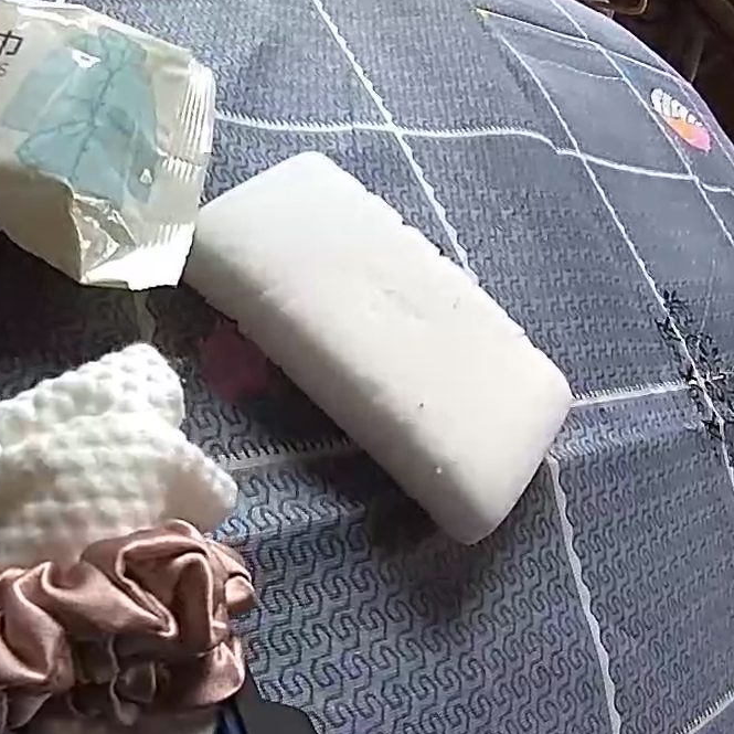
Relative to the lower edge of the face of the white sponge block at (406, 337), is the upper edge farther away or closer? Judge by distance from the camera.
farther away
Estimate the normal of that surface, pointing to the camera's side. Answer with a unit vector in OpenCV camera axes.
[0.39, -0.49, -0.78]
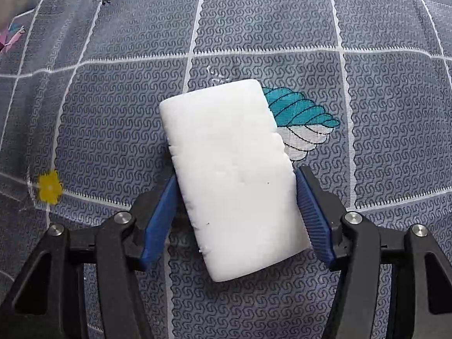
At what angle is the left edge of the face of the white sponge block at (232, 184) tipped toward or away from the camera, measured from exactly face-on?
toward by 6 degrees
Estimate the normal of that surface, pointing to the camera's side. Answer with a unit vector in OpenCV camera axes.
[0.08, -0.05, -1.00]
